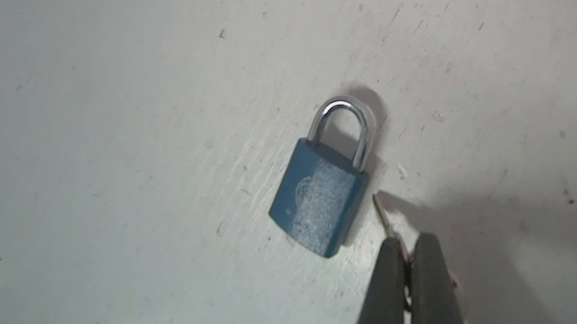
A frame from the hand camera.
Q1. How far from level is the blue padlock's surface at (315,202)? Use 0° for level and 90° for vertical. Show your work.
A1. Normal (right, down, forward): [-0.57, 0.03, -0.82]
Up: [-0.60, 0.06, -0.80]
Result: 3°

